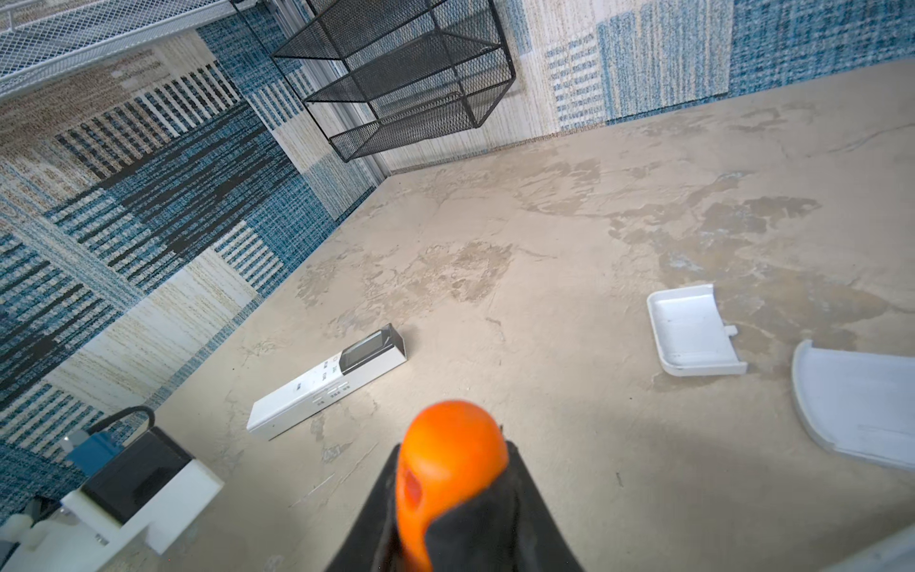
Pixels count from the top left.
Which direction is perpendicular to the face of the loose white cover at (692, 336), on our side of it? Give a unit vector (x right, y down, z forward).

(-0.44, -0.66, -0.61)

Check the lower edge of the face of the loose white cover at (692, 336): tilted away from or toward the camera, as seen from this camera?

toward

